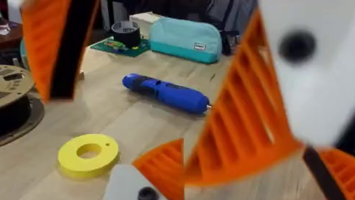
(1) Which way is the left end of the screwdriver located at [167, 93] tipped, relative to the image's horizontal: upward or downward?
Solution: Upward
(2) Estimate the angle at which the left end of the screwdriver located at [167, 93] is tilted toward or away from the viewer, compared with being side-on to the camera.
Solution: Away from the viewer by 33°
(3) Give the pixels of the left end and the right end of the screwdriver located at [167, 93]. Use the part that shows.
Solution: [123, 77] and [210, 107]
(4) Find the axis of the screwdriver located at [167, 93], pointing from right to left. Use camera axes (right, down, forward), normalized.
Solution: x=-0.82, y=-0.29, z=0.49
